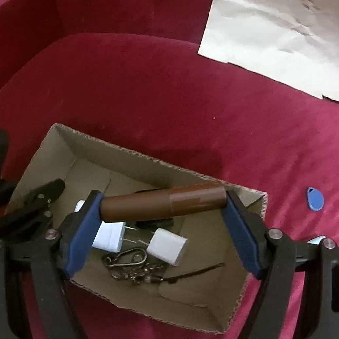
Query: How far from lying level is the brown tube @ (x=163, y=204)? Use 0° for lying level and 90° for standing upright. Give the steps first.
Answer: Ends: right (x=225, y=191); left (x=100, y=212)
Axis, left to right (right, down, forward): [0.98, -0.18, -0.01]
Up: [-0.01, -0.39, -0.92]
Result: 4 degrees
